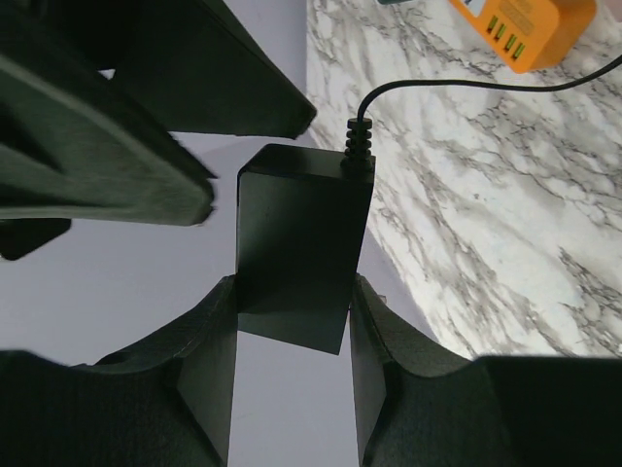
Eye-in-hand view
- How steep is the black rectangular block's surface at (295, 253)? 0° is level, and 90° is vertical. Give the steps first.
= Normal (right, down, forward): (-0.22, 0.45, -0.86)
Up: (-0.91, 0.34, -0.23)
Result: 56 degrees
